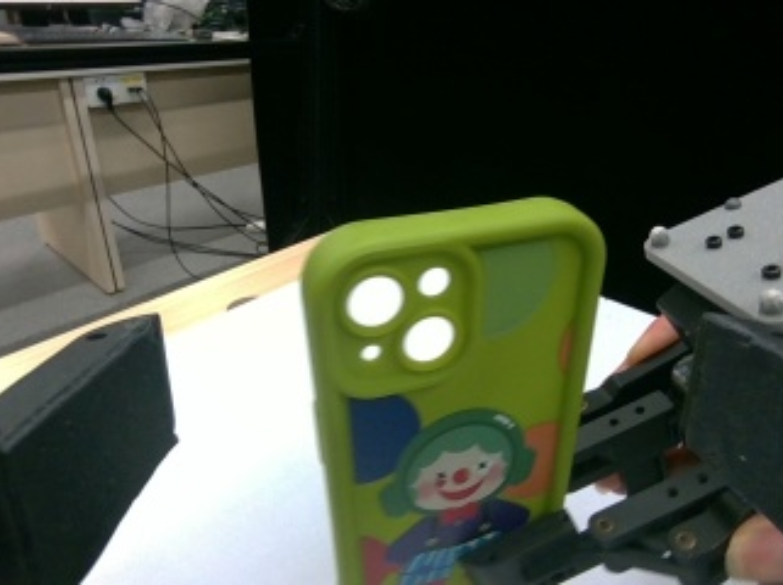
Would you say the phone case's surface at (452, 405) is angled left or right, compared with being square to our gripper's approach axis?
right
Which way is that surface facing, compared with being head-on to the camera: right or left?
right
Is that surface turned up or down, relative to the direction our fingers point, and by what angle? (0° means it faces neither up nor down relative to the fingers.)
10 degrees down
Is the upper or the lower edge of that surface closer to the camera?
upper
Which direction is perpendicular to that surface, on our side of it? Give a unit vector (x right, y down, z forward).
x=0.29, y=0.44, z=-0.85
